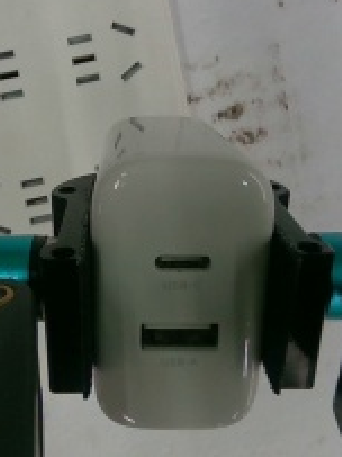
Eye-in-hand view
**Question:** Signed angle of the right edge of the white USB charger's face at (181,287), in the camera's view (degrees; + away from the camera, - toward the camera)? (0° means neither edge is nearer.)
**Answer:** 8

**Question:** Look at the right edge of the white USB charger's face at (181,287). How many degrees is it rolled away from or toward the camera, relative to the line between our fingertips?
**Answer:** 0°

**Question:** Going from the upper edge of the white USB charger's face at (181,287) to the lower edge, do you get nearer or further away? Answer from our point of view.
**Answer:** further away

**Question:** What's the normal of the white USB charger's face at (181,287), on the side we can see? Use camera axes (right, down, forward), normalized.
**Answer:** x=0.11, y=0.31, z=-0.95

